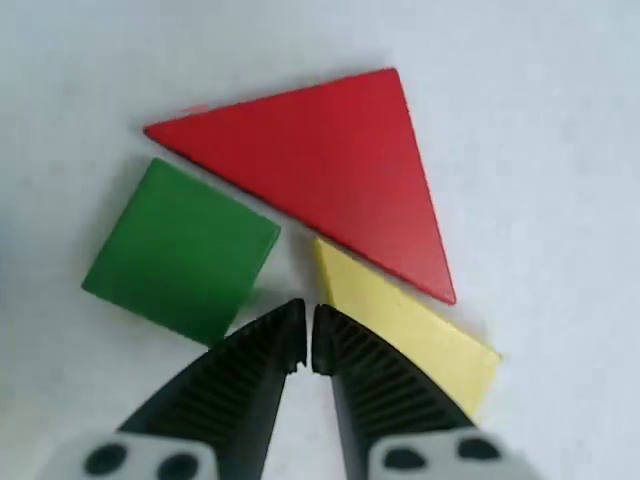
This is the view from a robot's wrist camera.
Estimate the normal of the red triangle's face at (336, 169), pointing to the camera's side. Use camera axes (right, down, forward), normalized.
[0.24, 0.09, -0.97]
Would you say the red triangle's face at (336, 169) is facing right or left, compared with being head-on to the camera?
right
